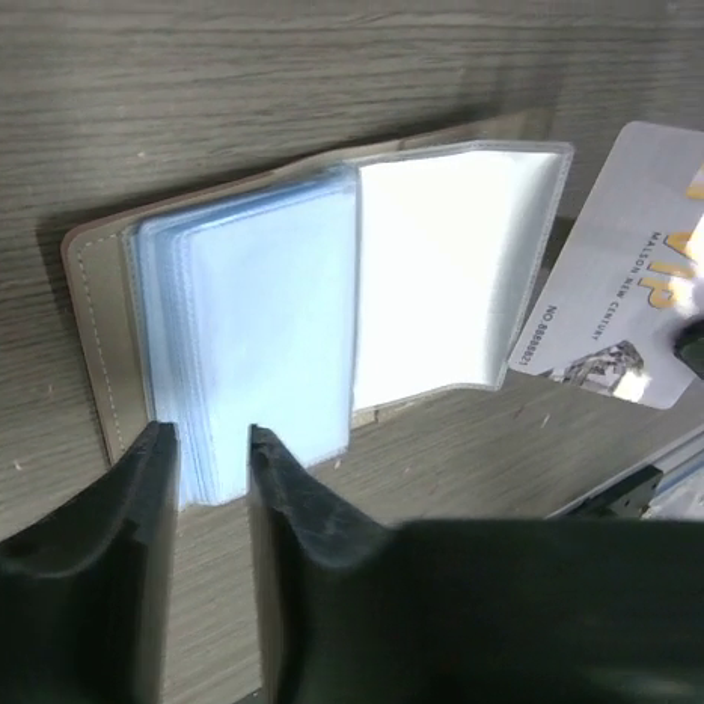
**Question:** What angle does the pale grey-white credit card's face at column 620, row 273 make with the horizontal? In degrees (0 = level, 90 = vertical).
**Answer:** 54°

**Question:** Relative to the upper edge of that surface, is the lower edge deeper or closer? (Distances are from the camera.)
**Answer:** Deeper

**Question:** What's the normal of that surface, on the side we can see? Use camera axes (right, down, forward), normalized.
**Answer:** (-0.21, 0.53, -0.82)

